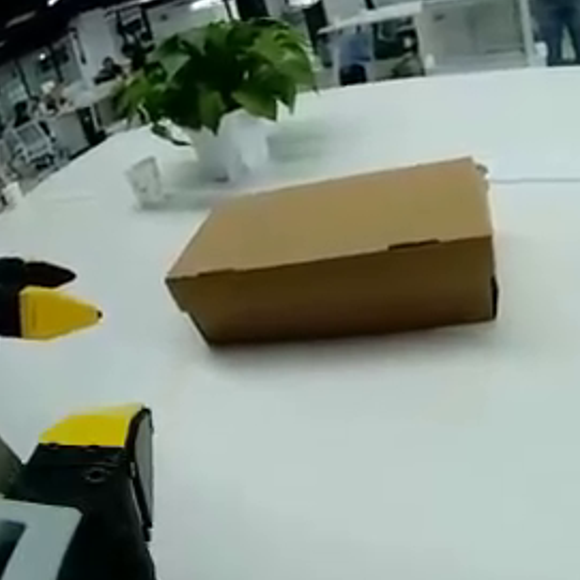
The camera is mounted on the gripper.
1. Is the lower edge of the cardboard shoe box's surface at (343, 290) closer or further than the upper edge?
Further
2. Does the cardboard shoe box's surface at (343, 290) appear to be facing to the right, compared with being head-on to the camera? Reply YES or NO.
NO
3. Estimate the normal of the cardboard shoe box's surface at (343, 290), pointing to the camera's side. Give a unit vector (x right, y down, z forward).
(-0.23, 0.65, -0.72)
